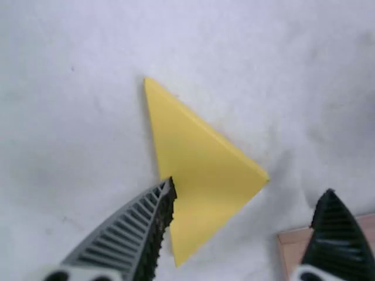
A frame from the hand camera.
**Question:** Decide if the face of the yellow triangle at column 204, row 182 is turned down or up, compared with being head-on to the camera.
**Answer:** down

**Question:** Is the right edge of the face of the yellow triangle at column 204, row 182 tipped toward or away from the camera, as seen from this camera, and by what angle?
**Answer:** toward the camera by 5 degrees

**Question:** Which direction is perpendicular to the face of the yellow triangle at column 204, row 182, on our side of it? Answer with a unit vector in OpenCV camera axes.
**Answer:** (-0.13, 0.37, -0.92)

